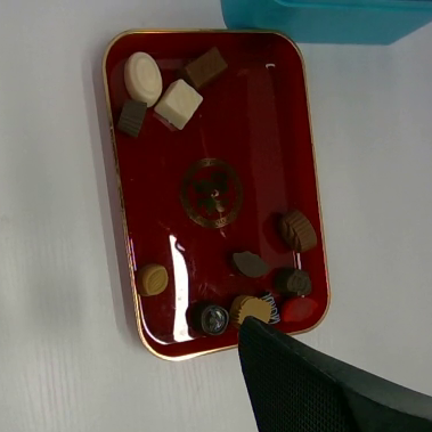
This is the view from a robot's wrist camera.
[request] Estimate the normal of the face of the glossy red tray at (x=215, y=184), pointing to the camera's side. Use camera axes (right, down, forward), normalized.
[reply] [0.47, -0.11, -0.87]
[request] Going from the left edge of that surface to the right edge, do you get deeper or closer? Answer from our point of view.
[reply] Deeper
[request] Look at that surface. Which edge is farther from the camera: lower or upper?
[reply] The upper edge
